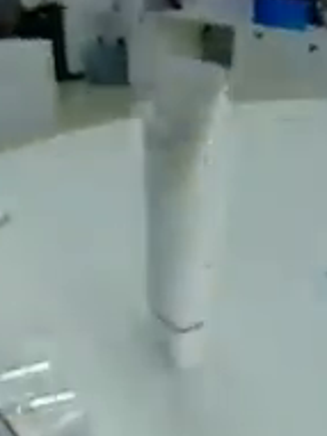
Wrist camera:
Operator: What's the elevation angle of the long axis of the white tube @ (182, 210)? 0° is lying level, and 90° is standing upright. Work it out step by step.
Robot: Ends: upper (187, 58); lower (178, 366)
Axis, lower to upper (right, down, forward): [0.00, -0.88, -0.47]
Up: [0.00, -0.88, -0.47]
Result: 90 degrees
